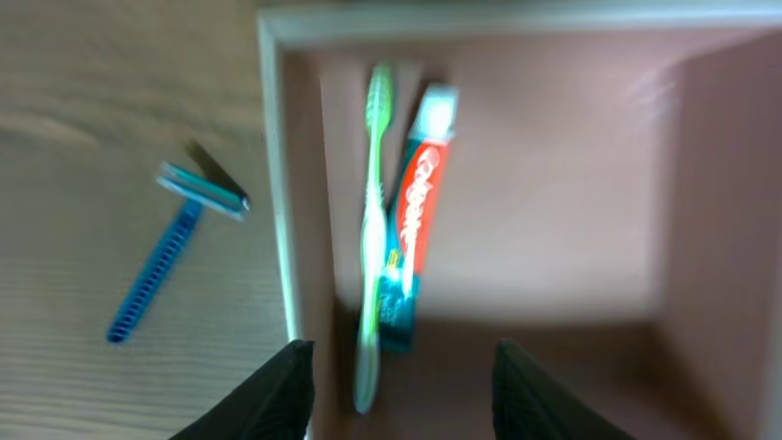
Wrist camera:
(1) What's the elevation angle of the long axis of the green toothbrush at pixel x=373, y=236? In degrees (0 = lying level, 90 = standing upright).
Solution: 5°
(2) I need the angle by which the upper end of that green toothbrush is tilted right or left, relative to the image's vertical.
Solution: 2° right
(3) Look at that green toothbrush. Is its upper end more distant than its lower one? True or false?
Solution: false
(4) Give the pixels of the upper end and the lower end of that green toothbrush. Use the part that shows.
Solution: x=380, y=64 and x=366, y=412
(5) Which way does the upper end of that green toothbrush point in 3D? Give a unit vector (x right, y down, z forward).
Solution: x=0.04, y=-0.99, z=-0.10
